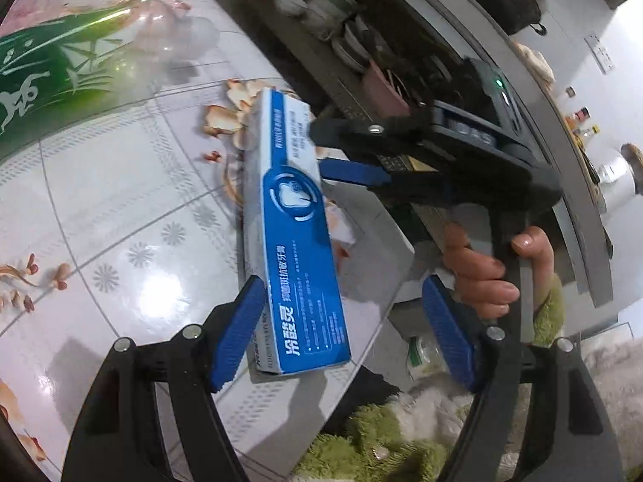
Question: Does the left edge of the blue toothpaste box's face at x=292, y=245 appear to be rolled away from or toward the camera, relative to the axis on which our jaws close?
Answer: Toward.

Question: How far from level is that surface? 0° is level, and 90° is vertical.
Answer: 1 degree.

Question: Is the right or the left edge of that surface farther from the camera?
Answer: Right.

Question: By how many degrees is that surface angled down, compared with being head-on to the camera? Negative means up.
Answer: -23

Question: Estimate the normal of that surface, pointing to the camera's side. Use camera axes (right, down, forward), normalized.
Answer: x=0.58, y=-0.35, z=-0.73

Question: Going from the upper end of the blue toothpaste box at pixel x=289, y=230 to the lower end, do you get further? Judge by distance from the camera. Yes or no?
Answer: No.

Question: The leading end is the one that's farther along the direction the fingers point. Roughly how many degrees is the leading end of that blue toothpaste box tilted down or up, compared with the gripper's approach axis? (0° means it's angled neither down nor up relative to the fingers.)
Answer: 51 degrees up.

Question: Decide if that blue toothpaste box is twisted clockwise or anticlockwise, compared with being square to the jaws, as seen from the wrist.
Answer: Anticlockwise.

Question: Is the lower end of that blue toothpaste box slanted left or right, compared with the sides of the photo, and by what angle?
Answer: 7 degrees right.

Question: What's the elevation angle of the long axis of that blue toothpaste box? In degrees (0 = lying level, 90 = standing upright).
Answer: 0 degrees.

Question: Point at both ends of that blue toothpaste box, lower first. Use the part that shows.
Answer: x=313, y=370 and x=276, y=88

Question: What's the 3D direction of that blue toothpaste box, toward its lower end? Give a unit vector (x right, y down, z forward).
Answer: x=0.17, y=0.93, z=-0.32

